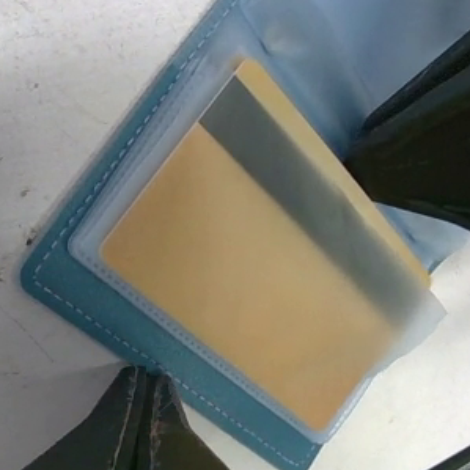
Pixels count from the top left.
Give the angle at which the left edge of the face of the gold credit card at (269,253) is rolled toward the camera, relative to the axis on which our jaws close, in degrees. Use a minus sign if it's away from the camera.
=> 22
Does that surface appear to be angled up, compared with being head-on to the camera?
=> No
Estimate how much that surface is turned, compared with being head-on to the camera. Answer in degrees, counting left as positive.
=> -31
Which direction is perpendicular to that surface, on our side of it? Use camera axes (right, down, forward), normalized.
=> x=0.46, y=0.16, z=-0.87
